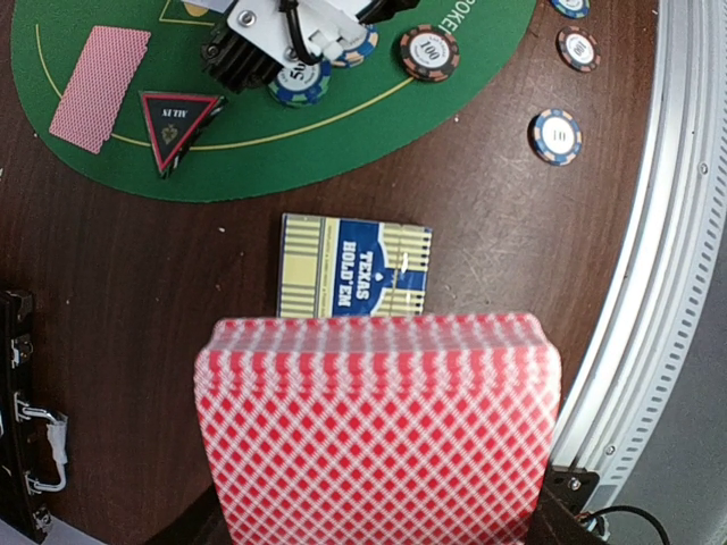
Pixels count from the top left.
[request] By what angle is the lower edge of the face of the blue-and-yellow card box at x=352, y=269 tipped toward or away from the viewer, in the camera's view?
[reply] Away by 7°
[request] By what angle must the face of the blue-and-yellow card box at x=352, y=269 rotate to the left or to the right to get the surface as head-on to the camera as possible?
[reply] Turn it left by 1°
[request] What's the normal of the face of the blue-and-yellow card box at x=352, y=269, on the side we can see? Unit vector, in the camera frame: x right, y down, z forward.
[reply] x=0.05, y=0.13, z=-0.99
